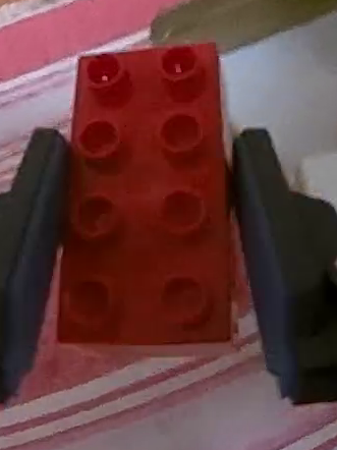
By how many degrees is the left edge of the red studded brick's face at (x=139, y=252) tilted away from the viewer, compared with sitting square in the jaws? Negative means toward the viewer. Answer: 11
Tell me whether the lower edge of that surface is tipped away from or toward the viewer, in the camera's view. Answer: toward
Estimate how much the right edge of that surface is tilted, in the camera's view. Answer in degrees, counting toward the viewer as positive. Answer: 12
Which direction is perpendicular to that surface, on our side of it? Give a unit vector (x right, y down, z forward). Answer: x=-0.15, y=-0.30, z=-0.94
